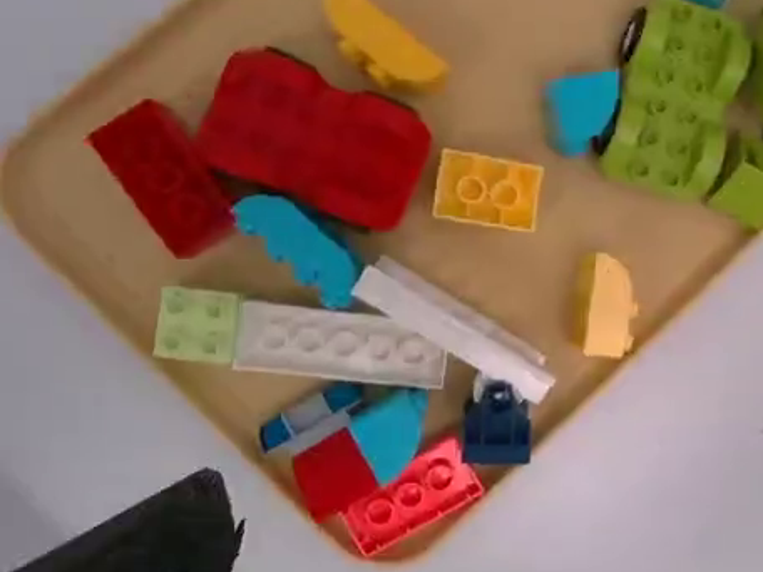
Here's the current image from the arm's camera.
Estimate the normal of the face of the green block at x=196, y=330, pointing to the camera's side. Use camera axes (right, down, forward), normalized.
[-0.02, 0.05, -1.00]
